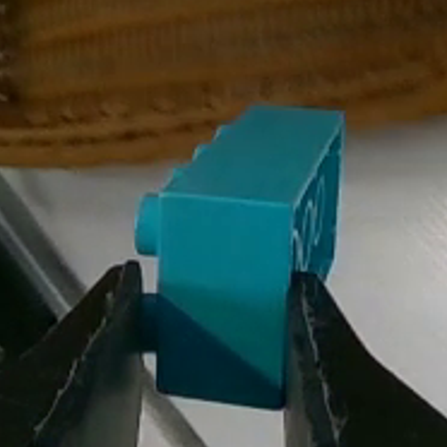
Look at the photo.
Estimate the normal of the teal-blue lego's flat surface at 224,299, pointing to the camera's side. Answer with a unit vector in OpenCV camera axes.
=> [-0.16, 0.33, -0.93]
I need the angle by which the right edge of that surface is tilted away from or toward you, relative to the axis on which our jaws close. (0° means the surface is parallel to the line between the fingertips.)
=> toward by 7 deg
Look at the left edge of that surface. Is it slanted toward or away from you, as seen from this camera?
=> away
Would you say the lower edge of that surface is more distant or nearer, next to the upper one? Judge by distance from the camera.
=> more distant
